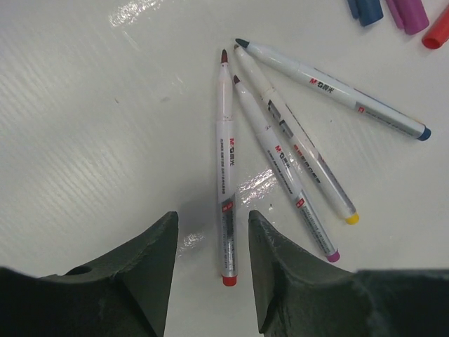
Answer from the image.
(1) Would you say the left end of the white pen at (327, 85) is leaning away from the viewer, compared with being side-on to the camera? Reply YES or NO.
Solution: NO
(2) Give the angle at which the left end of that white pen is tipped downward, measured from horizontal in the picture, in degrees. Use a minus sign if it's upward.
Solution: -27
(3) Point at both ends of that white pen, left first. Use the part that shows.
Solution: (236, 39) and (428, 137)
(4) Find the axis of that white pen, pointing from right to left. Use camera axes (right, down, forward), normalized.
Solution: x=-0.91, y=-0.35, z=-0.21
